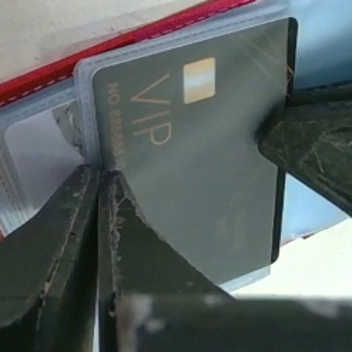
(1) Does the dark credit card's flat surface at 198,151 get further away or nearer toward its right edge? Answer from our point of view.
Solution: further away
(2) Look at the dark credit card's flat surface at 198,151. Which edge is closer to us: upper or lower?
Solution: the upper edge
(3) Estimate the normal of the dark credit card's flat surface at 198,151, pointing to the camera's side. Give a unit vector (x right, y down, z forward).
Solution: (0.45, 0.56, -0.69)
